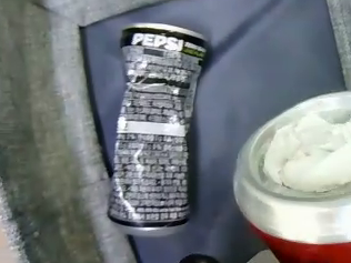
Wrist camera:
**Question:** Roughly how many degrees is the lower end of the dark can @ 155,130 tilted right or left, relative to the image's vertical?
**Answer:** left by 6 degrees

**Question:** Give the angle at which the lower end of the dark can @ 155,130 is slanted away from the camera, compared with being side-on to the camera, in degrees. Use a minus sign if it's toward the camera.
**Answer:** 6

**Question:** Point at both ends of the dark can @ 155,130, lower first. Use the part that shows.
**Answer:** 148,235 and 171,25

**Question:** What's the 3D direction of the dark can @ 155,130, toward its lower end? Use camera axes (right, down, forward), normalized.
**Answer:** (-0.12, 0.99, 0.10)

